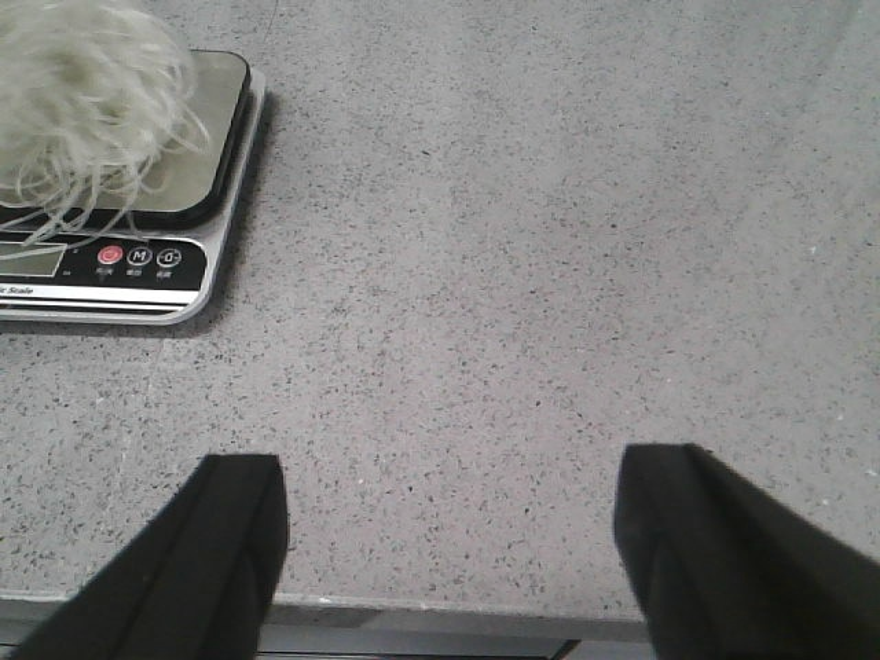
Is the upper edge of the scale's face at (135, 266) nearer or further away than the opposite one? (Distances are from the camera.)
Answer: Further away
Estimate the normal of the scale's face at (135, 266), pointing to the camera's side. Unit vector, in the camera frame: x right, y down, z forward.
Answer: x=0.05, y=-0.56, z=-0.83
